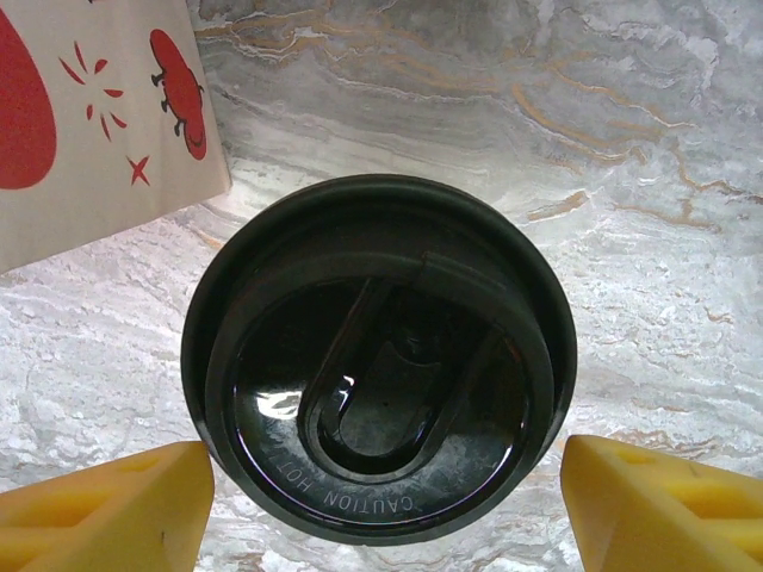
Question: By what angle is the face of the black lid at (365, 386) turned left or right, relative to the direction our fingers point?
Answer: 1 deg right.

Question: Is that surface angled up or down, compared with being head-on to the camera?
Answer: Down.

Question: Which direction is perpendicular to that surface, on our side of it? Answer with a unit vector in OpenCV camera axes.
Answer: (0.02, 0.36, -0.93)

